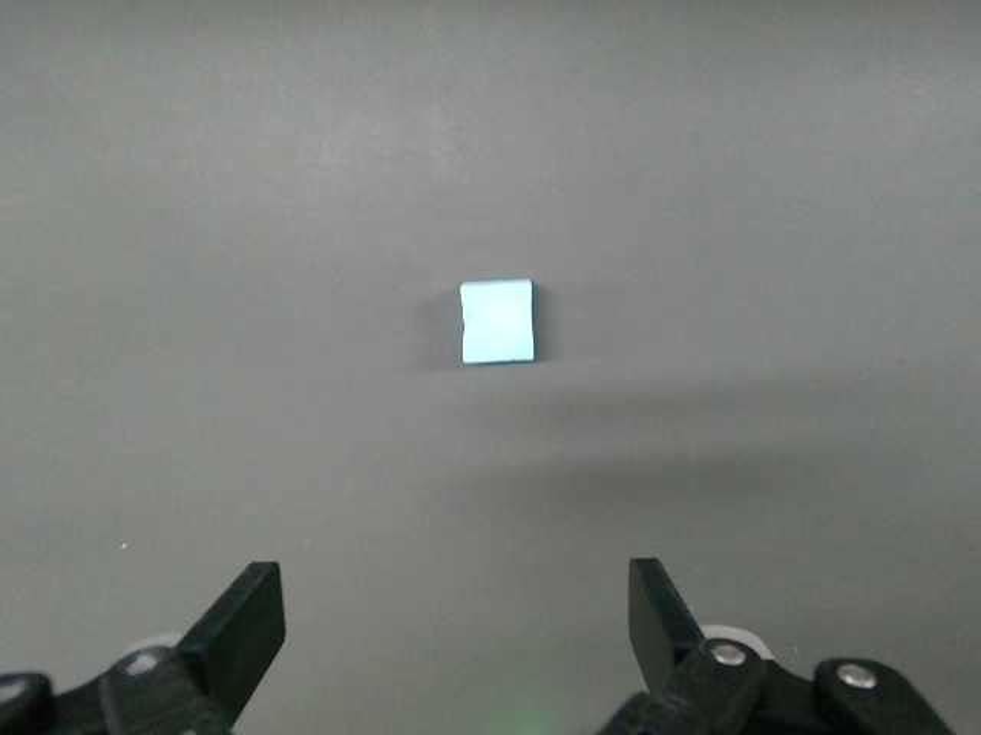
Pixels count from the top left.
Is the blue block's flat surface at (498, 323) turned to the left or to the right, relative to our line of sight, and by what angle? 2 degrees left
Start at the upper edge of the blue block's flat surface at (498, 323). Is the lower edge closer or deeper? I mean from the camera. deeper
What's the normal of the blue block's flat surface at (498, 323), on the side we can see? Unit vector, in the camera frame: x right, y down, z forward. (-0.05, 0.22, -0.97)
